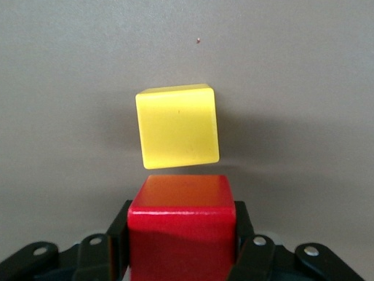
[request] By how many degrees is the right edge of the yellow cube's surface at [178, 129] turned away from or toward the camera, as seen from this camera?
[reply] 1 degree toward the camera.
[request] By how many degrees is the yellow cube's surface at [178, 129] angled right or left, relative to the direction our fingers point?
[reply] 3 degrees right.
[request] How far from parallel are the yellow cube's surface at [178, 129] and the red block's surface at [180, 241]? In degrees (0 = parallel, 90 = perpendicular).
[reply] 7 degrees.
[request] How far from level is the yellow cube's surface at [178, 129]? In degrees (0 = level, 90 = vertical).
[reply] 2 degrees.
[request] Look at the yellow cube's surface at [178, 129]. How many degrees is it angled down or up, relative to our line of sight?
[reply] 16 degrees down.
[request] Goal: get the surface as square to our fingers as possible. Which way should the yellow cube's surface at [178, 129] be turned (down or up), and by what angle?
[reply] Turn it 7 degrees up.
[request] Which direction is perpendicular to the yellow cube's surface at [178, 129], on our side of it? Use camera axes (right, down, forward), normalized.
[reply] x=0.01, y=0.31, z=-0.95
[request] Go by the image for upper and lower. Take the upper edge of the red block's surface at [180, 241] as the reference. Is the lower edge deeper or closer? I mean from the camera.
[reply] Deeper.
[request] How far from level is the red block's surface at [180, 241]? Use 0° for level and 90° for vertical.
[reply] 5 degrees.
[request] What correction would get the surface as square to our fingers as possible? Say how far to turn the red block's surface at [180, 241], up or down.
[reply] 0 degrees.
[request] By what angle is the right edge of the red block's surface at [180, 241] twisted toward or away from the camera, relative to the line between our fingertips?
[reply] 1 degree away from the camera.
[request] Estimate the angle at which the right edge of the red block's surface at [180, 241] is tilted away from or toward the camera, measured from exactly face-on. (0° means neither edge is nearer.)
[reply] 4 degrees toward the camera.
